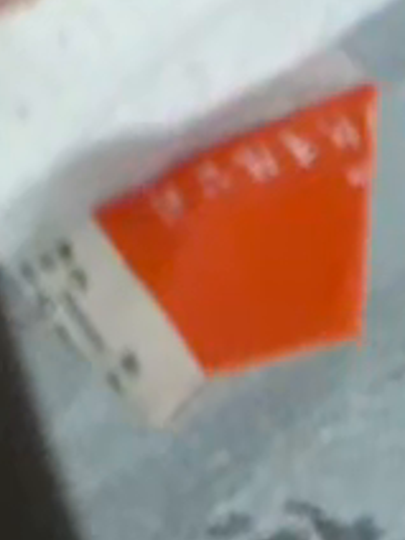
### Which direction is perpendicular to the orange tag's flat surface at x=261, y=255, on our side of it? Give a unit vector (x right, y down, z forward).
(0.57, 0.59, -0.57)

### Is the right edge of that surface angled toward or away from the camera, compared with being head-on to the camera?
away

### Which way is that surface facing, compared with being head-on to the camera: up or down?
down

